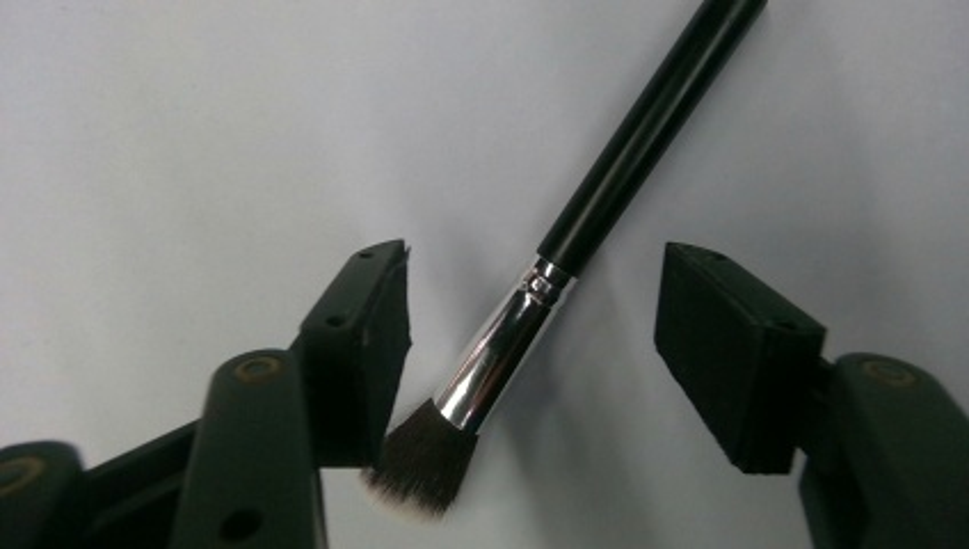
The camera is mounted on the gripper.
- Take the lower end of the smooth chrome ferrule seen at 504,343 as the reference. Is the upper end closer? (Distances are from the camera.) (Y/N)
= Y
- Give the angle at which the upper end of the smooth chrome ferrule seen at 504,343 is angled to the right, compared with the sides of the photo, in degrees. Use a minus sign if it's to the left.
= 36
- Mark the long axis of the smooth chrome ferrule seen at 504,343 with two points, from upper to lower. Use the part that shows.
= 557,268 and 449,420
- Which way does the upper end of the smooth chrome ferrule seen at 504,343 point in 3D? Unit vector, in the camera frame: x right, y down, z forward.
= [0.56, -0.81, -0.18]
